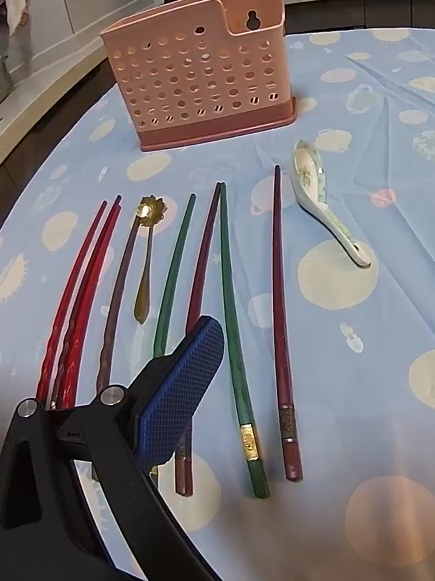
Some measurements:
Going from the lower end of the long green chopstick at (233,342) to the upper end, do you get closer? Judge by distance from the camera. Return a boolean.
false
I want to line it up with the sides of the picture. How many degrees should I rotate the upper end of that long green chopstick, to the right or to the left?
turn it 7° right
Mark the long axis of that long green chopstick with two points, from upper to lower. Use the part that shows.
(223,182) and (264,498)
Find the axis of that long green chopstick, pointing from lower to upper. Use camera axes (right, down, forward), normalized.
x=-0.04, y=-0.80, z=0.60
